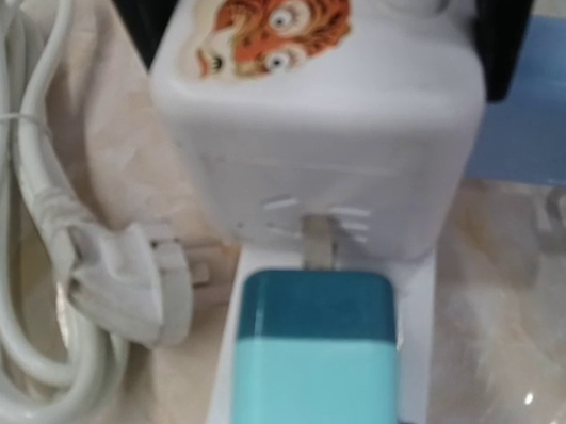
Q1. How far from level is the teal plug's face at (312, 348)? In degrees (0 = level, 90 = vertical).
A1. 2°.

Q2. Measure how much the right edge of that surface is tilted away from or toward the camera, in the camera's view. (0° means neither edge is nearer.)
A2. Toward by 1°.

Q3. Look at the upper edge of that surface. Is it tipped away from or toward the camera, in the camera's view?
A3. Away.

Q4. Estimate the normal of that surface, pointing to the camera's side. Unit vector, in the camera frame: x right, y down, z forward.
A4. x=-0.07, y=-0.40, z=-0.91

